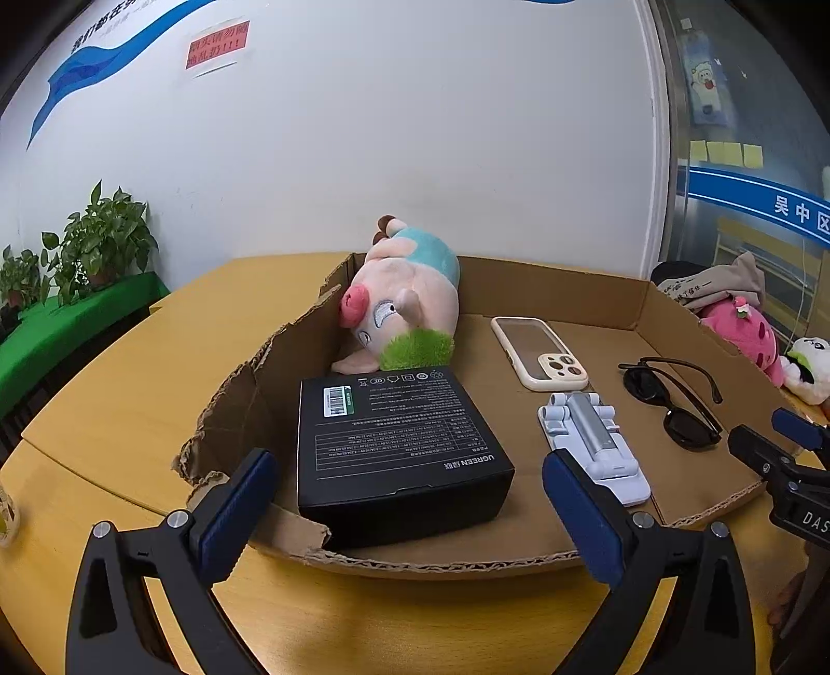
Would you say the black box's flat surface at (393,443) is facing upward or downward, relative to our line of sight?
Upward
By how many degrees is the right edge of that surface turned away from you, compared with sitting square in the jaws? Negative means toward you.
1
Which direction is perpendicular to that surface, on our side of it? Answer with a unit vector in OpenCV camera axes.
x=0.03, y=-0.89, z=-0.45
